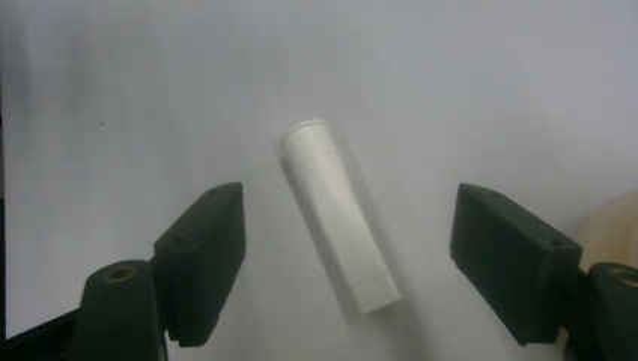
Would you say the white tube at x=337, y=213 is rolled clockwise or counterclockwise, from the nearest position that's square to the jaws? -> counterclockwise
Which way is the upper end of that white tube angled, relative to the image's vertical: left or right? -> left
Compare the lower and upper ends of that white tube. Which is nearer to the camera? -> lower
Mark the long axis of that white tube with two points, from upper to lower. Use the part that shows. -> x=297, y=125 and x=380, y=307
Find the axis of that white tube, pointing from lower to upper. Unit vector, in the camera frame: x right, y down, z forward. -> (-0.39, -0.87, 0.31)
